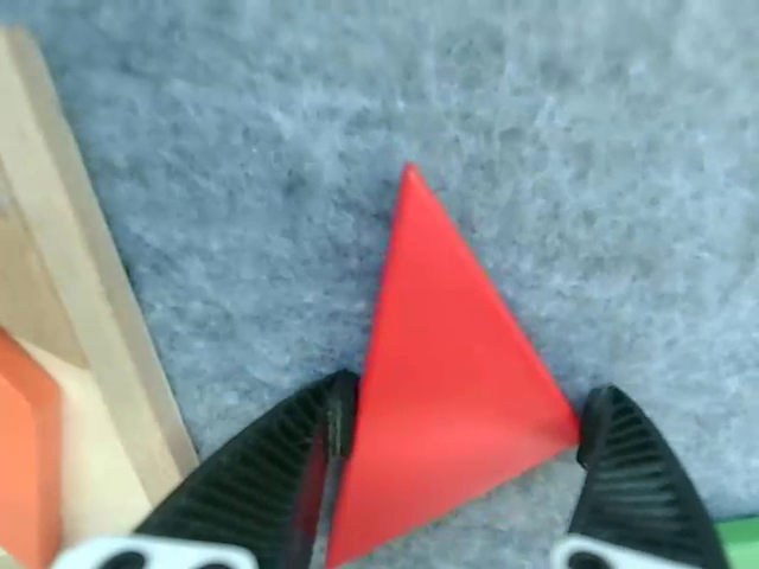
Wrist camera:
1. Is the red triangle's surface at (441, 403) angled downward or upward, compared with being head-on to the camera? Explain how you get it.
Normal (right, down, forward): [-0.03, 0.36, -0.93]
Result: Downward
